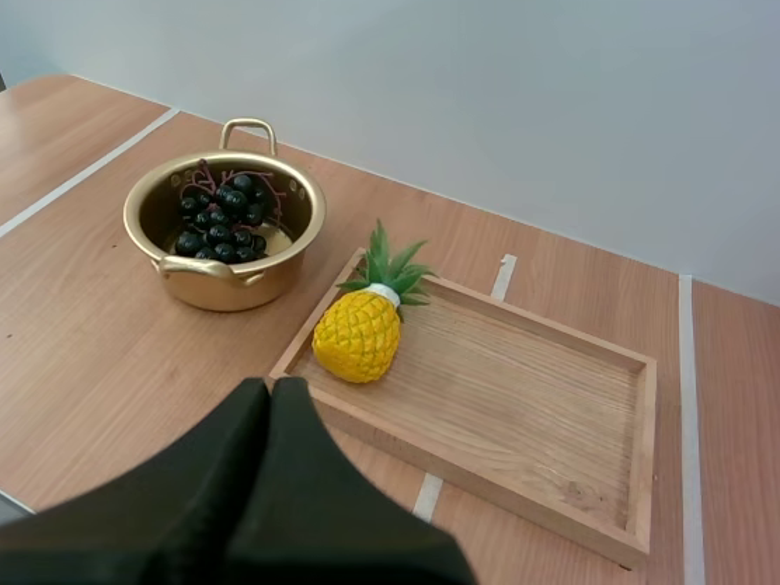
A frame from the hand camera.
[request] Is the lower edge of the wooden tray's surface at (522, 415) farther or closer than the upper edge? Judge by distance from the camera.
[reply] closer
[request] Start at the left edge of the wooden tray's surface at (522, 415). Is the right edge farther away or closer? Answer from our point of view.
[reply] farther away
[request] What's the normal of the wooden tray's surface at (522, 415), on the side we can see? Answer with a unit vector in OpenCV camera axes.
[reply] x=0.14, y=-0.68, z=-0.72
